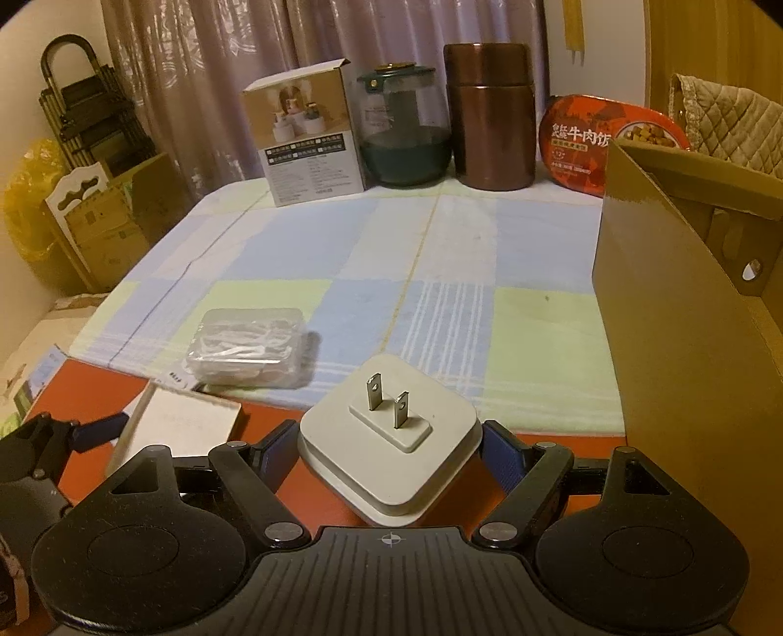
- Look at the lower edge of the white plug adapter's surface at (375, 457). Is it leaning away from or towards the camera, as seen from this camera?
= towards
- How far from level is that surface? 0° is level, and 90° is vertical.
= 7°
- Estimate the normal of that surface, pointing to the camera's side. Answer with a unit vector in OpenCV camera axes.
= [-0.08, -0.79, -0.61]
